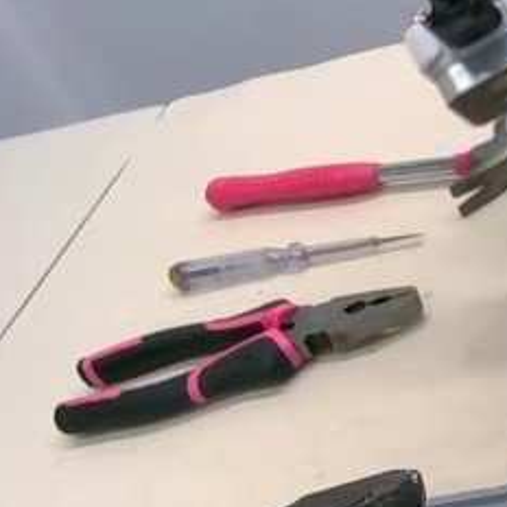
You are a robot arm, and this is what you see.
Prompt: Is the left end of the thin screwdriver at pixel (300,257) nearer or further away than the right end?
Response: further away

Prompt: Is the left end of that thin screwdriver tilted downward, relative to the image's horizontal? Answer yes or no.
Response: yes

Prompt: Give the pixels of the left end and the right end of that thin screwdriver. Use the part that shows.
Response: (169,280) and (420,236)

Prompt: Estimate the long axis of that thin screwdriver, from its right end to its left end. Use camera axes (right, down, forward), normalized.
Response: (-0.88, 0.19, 0.44)

